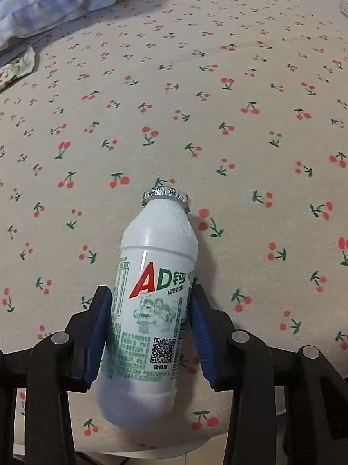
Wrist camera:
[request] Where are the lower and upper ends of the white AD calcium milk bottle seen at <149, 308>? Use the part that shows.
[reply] <133, 428> and <164, 186>
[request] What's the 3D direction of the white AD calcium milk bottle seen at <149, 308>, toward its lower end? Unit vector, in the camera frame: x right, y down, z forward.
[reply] (-0.10, 0.96, -0.25)
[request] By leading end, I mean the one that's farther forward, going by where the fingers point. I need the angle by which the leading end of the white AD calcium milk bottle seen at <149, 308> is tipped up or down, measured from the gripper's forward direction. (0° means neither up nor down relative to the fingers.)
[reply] 61° up
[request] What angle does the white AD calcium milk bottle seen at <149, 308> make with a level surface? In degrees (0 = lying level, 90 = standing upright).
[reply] 3°
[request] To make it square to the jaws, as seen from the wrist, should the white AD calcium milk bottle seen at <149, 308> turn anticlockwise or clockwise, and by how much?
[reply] Turn it 8° anticlockwise
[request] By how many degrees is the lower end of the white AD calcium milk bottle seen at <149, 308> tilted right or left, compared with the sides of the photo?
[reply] 7° left
